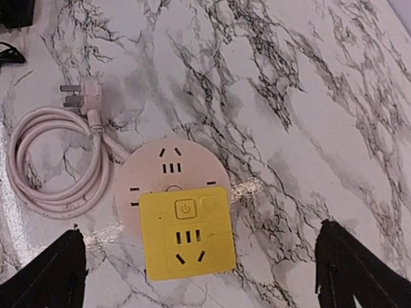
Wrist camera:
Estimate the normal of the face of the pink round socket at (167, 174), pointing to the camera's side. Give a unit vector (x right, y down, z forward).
[0.19, -0.23, -0.95]

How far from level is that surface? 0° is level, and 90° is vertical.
1 degree

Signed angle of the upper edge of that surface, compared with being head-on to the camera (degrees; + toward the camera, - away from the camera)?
-10

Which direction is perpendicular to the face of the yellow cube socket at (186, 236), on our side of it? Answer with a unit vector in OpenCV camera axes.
[0.18, -0.20, -0.96]

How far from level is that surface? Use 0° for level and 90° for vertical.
2 degrees

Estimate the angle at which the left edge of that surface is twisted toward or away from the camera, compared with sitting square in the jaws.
toward by 9 degrees

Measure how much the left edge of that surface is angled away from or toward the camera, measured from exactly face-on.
toward by 7 degrees

